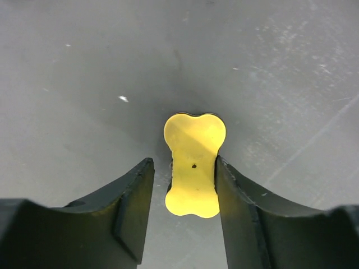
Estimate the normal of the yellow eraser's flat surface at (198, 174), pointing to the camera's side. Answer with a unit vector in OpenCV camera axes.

x=-0.07, y=0.25, z=-0.97

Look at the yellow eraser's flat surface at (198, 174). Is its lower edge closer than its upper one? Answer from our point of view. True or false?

false

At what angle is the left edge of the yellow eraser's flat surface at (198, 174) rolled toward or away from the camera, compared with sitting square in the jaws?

away by 2°

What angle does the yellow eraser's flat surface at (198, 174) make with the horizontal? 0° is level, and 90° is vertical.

4°

